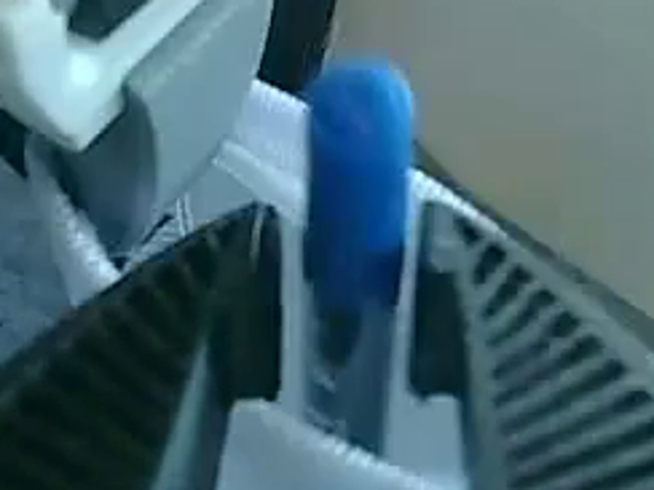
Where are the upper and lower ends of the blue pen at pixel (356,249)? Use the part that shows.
(368,62) and (343,449)
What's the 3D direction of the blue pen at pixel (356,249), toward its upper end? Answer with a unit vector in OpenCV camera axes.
x=0.05, y=-0.91, z=-0.40
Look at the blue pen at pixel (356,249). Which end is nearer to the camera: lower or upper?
Upper.
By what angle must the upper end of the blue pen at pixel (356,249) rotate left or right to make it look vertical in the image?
Turn it 4 degrees left.
